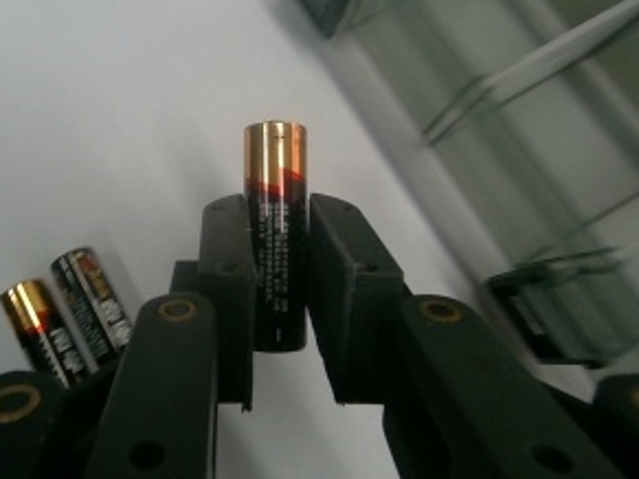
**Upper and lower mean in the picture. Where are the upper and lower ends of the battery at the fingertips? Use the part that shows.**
(276,121) and (283,350)

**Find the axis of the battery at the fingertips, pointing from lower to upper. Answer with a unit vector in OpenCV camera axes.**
[-0.03, -1.00, 0.00]

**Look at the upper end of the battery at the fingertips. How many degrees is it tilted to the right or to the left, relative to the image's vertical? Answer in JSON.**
{"direction": "left", "degrees": 2}

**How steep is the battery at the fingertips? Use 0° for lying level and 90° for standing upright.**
8°

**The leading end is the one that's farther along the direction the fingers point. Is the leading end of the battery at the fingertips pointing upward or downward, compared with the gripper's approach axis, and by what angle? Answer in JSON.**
{"direction": "up", "degrees": 69}

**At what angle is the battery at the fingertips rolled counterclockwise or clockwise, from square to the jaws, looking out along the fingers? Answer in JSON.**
{"direction": "CCW", "degrees": 2}

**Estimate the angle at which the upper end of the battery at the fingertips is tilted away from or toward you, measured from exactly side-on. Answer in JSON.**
{"direction": "away", "degrees": 1}

